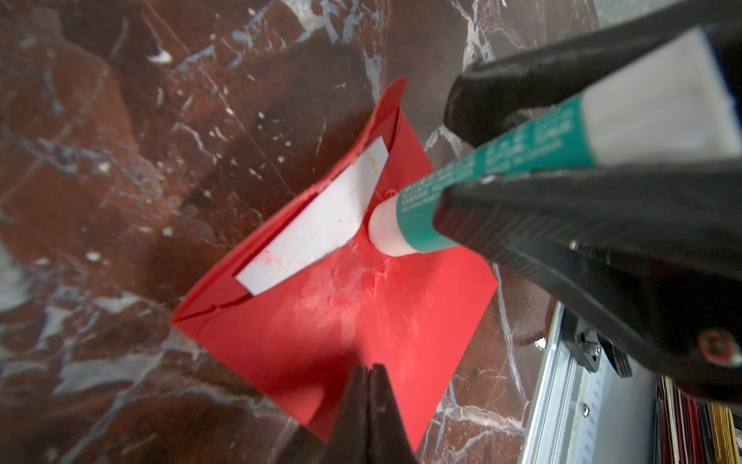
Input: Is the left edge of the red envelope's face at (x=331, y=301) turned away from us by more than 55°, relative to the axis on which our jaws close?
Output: no
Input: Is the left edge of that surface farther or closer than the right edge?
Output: closer
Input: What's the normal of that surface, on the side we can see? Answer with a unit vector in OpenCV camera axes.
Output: [0.58, -0.02, -0.81]
